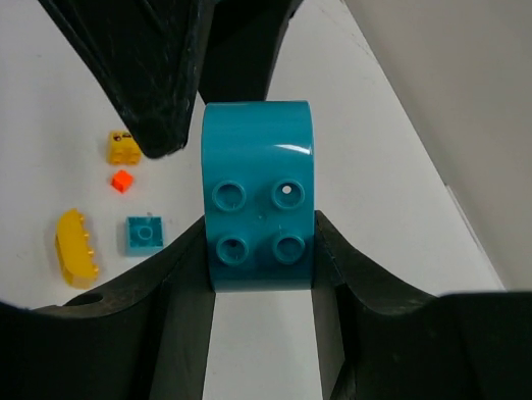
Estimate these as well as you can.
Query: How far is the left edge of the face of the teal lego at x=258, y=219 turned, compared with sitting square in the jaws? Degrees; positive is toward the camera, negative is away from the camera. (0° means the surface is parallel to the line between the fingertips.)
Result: 0
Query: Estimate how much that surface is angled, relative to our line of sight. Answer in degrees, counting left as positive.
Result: 3
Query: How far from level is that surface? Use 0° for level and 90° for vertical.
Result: 53 degrees.
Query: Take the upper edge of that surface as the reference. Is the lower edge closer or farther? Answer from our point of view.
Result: Farther.
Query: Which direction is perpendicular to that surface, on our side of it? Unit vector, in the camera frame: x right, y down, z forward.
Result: [-0.03, 0.28, -0.96]
